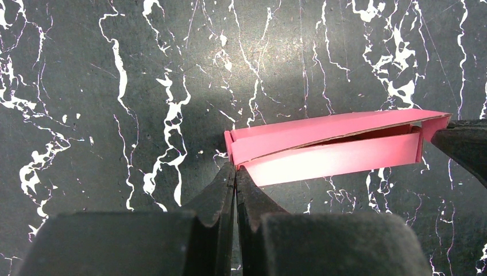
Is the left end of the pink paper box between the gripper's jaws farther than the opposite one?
No
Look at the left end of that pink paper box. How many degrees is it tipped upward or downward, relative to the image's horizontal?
8 degrees down
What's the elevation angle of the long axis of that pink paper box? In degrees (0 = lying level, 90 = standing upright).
2 degrees
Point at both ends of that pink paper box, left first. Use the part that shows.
(x=227, y=162) and (x=453, y=129)
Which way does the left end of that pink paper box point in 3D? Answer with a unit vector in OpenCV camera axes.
[-0.98, 0.13, -0.12]
